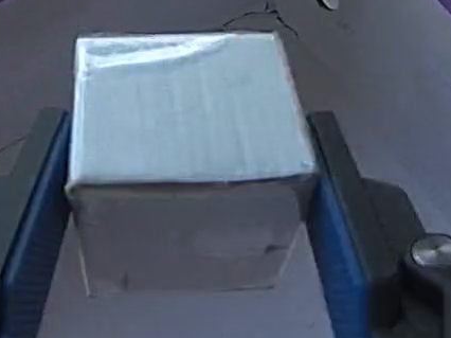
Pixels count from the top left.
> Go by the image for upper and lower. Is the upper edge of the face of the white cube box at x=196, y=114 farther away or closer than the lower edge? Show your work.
Normal (right, down, forward): x=0.08, y=-0.61, z=-0.79
Result: Farther away.
